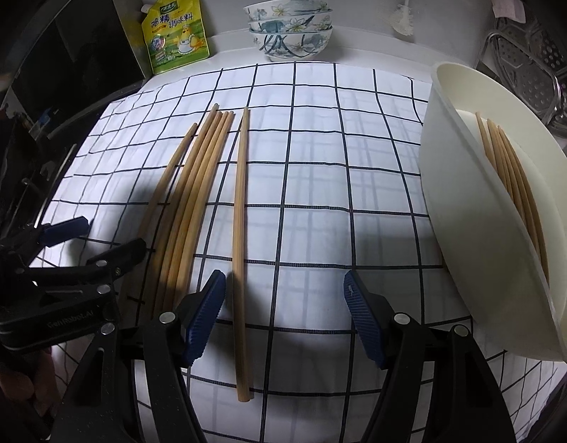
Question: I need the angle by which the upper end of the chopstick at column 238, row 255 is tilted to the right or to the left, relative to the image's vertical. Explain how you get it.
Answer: Ends: upper column 246, row 107; lower column 245, row 401
Result: 0°

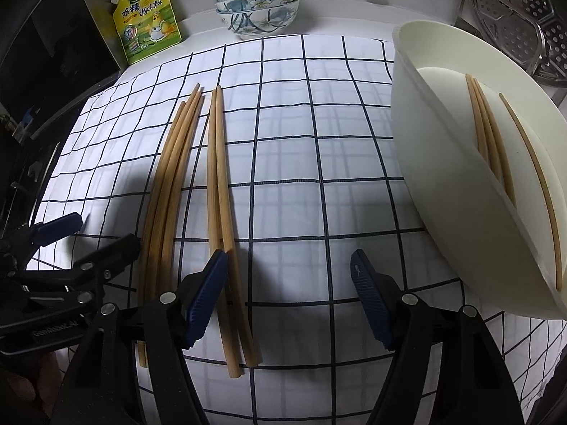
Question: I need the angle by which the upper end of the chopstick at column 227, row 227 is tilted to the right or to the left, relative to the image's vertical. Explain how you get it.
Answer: Ends: upper column 219, row 85; lower column 254, row 366
Result: 7° left

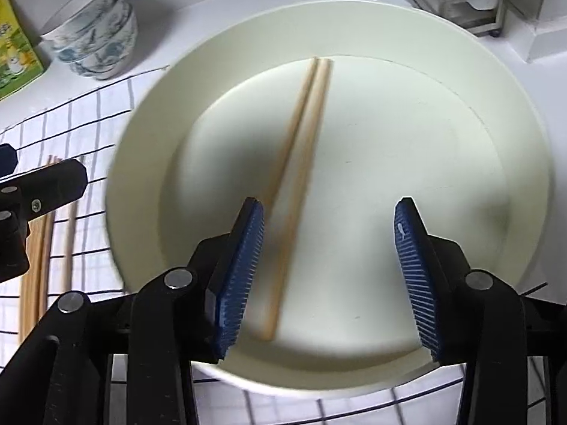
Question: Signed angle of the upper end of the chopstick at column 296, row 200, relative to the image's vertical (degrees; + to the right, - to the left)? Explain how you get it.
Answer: Ends: upper column 327, row 58; lower column 268, row 341
Result: 12

